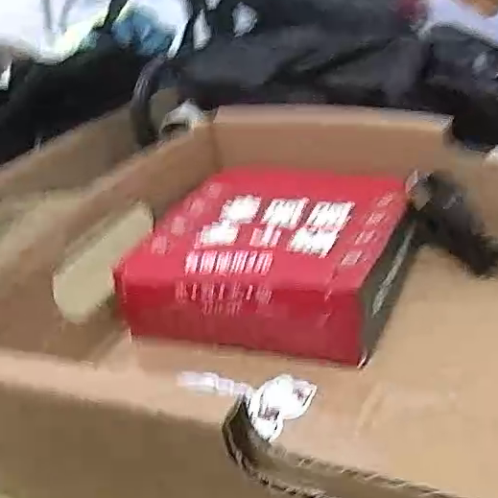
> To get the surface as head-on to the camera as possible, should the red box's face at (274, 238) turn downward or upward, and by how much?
Turn it 63 deg downward
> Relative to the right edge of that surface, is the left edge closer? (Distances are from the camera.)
No
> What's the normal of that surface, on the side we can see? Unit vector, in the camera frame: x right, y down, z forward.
(-0.14, -0.88, -0.46)
